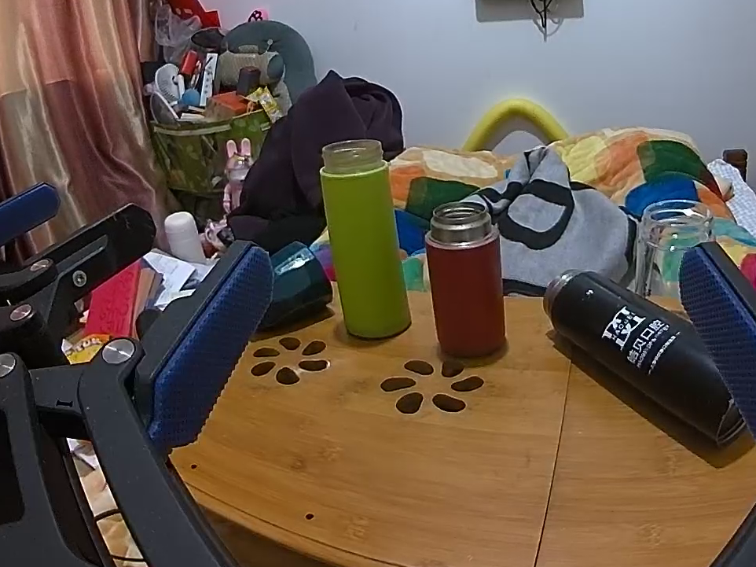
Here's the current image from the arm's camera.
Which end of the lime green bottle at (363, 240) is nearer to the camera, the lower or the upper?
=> The upper end.
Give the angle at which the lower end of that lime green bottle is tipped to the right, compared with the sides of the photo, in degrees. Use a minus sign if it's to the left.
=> 9
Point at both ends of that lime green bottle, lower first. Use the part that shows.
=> (380, 338) and (350, 140)
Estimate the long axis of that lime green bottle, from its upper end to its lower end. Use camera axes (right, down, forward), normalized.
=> x=0.13, y=0.89, z=0.43
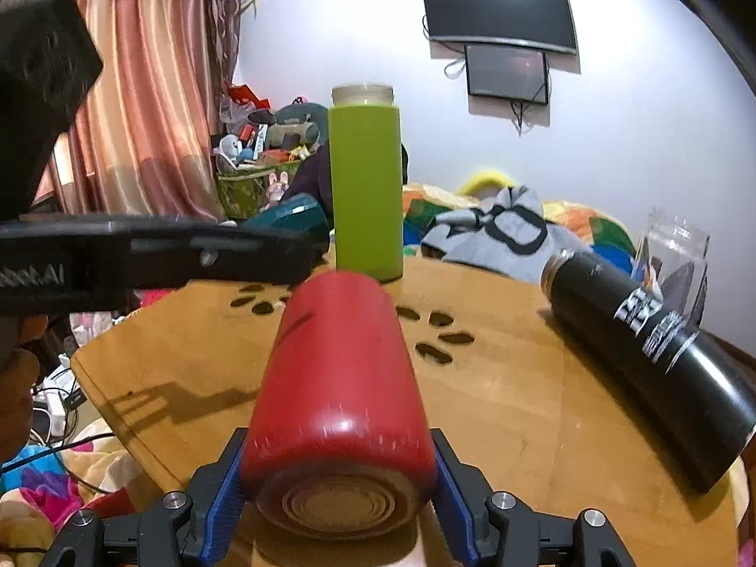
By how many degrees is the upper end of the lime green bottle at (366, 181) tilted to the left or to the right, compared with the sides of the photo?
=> 3 degrees to the left.
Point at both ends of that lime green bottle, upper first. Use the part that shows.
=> (360, 83) and (369, 281)
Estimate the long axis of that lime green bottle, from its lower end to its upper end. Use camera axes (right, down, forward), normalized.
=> x=0.00, y=-0.92, z=-0.39
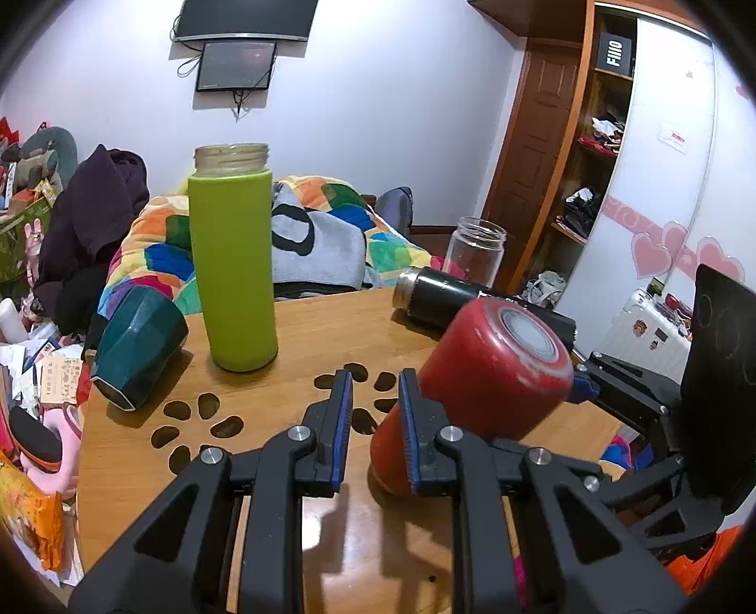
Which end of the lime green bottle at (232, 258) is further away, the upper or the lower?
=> The lower end.
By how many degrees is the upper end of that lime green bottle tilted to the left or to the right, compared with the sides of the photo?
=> 4 degrees to the left.
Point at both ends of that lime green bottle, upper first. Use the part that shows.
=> (231, 144) and (248, 371)
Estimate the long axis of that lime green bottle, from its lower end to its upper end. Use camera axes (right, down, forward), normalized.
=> x=0.15, y=-0.83, z=-0.53
